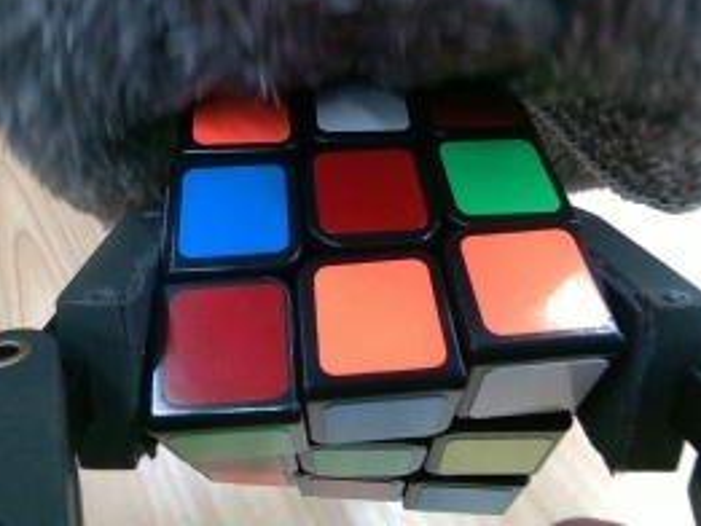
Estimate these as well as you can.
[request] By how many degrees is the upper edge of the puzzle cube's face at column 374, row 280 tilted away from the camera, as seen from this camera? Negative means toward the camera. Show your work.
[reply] Normal (right, down, forward): x=0.00, y=-0.45, z=-0.89
Result: 25
